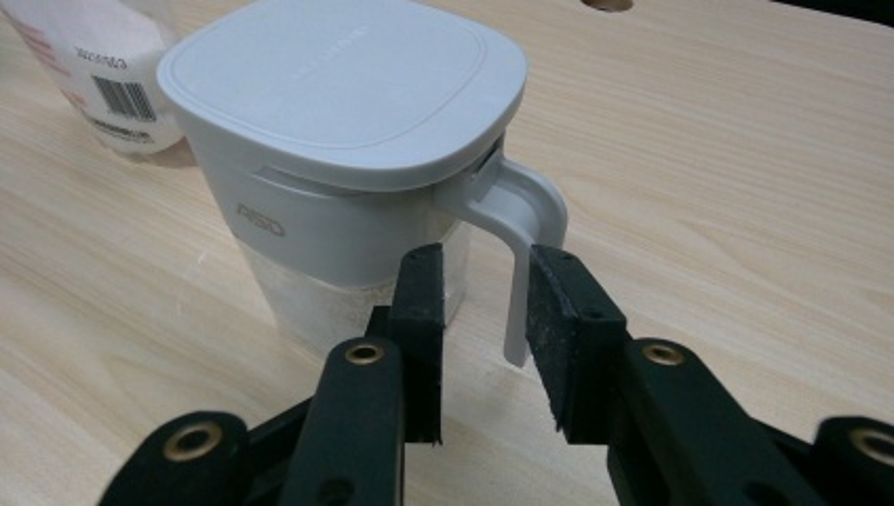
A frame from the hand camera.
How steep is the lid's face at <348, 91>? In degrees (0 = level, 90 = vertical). 2 deg
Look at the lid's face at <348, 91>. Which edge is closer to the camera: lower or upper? Lower
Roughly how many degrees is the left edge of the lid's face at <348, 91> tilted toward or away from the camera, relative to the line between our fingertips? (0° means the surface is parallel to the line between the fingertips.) 3 deg toward
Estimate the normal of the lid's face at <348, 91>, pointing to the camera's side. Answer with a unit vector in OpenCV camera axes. [0.07, -0.60, -0.80]
